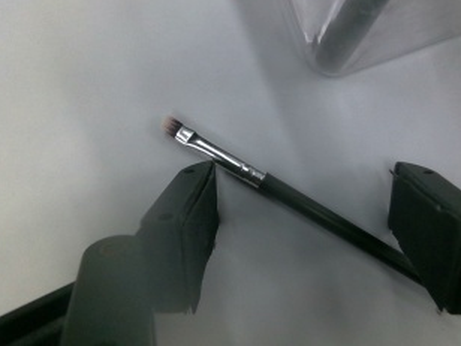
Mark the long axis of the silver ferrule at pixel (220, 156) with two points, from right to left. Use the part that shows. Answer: (261, 182) and (178, 130)
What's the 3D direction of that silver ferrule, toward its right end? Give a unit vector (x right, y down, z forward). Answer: [0.84, 0.52, -0.12]
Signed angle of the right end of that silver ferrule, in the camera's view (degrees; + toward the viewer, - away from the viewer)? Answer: 10
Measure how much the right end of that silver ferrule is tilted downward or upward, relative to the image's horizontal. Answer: 32 deg downward
